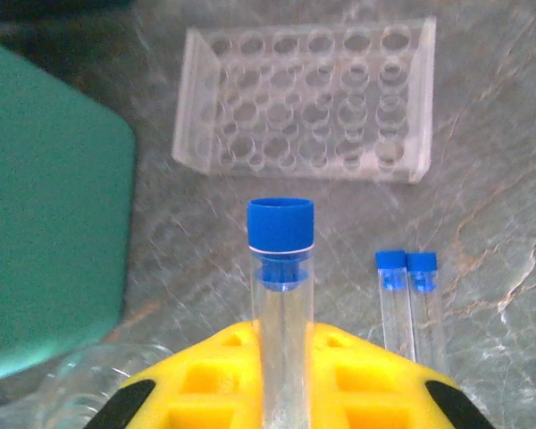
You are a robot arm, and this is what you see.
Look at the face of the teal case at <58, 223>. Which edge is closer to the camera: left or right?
left
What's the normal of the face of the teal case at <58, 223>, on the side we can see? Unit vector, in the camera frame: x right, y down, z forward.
(0.97, 0.02, -0.23)
